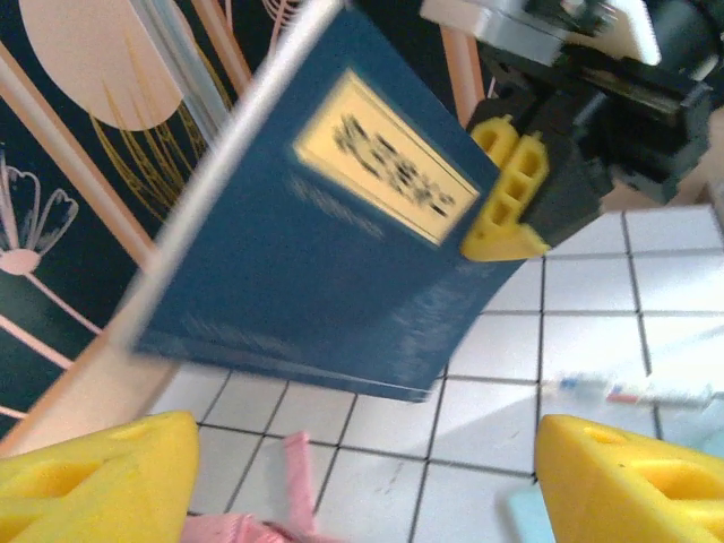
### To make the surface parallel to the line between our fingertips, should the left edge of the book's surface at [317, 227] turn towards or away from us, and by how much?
Turn it away from us by 33 degrees

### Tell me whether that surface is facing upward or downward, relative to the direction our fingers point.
Downward

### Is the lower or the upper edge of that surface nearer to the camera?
The upper edge

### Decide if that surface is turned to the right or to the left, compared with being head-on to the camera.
To the right

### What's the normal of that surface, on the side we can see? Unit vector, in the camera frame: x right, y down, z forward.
x=0.55, y=0.50, z=-0.67

